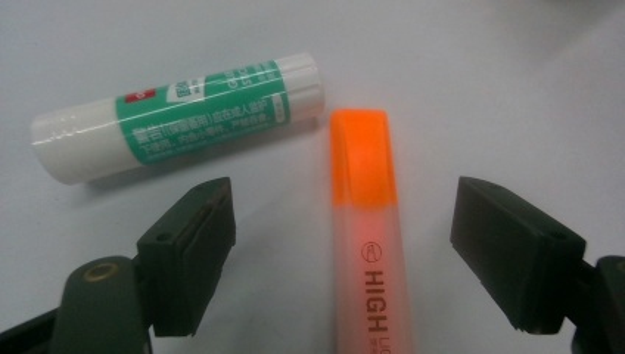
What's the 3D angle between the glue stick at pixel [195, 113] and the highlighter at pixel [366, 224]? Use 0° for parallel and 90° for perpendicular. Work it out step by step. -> Ends: left [39, 160]; right [320, 76]
Axis, right to left (right, down, forward): x=-0.93, y=0.32, z=-0.16
Other ends: upper [359, 107]; lower [374, 353]
Other axis, lower to upper: x=-0.02, y=-0.96, z=0.27
Result: 70°
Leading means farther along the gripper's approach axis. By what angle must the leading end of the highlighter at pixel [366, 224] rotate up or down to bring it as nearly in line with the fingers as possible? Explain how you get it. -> Ends: upper [359, 107]; lower [374, 353]
Axis, lower to upper (right, down, forward): x=-0.02, y=-0.96, z=0.27
Fingers: x=0.00, y=-0.30, z=0.95
Result: turn it down by 57°
